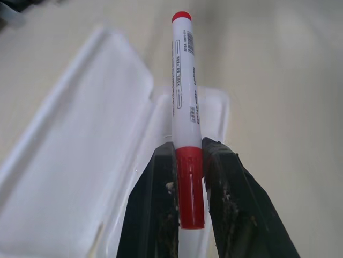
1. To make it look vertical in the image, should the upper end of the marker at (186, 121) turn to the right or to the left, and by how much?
Turn it 3 degrees right
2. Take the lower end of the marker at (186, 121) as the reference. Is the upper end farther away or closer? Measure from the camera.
Farther away
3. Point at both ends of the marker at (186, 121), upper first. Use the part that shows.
(181, 11) and (191, 228)
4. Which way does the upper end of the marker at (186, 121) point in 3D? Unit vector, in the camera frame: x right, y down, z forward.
(0.00, -0.87, 0.49)
